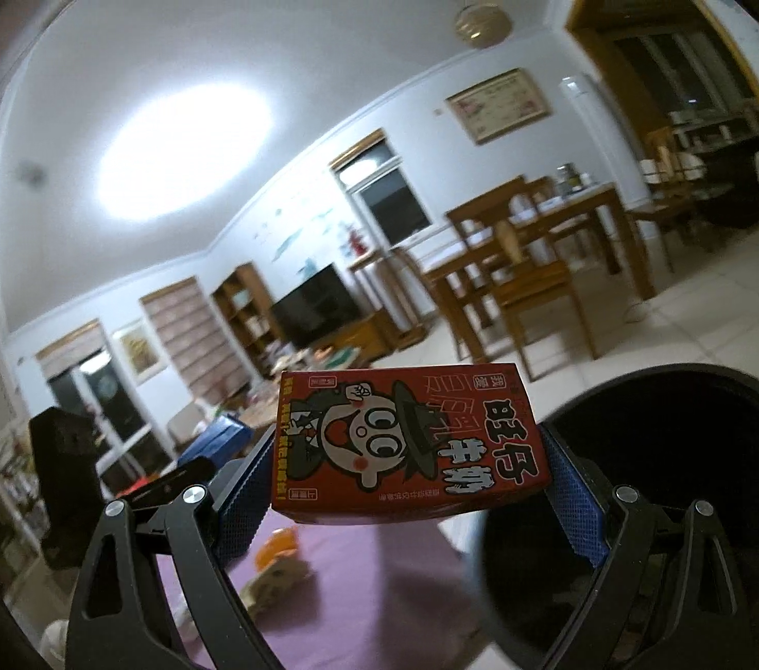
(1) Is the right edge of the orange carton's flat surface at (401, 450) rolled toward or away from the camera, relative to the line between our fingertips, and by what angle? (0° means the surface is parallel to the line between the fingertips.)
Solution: 4° away
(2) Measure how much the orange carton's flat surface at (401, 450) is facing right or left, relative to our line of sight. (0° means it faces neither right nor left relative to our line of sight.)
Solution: 4° right
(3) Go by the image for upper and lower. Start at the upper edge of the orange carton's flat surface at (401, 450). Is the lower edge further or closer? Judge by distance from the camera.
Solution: closer
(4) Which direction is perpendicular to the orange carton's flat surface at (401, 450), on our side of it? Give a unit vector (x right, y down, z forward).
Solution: [0.01, -0.65, -0.76]
